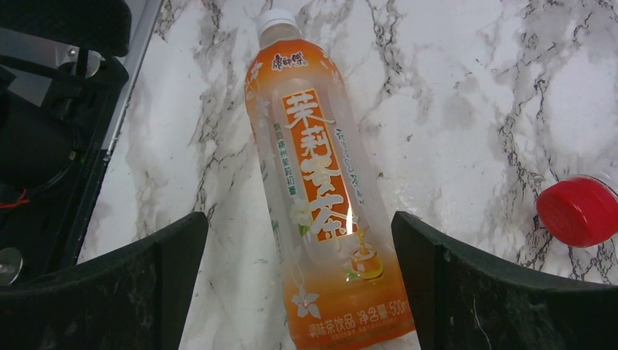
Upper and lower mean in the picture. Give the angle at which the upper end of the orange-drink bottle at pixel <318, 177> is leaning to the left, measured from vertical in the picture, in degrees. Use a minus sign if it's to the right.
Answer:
16
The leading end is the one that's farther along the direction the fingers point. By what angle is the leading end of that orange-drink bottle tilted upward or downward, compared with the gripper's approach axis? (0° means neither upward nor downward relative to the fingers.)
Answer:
17° up.
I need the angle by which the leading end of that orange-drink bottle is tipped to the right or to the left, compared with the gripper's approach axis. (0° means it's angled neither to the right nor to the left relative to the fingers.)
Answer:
14° left.
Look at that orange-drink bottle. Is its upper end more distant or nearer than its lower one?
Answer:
More distant.
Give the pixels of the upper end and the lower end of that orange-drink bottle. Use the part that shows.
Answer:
<271, 10> and <366, 346>
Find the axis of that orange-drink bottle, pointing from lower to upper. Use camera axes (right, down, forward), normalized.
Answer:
[-0.24, -0.89, 0.39]
